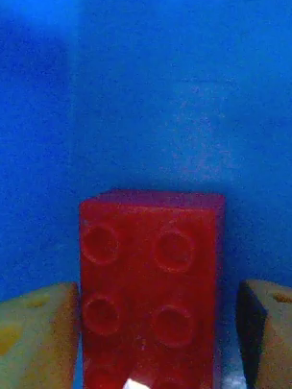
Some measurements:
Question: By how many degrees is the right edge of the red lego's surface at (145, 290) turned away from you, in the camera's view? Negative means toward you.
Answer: -16

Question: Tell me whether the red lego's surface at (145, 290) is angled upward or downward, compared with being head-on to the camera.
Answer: down

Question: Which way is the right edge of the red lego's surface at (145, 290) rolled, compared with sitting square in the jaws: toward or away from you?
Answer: toward

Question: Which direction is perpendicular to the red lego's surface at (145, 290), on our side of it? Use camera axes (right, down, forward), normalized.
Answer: x=-0.25, y=0.15, z=-0.96

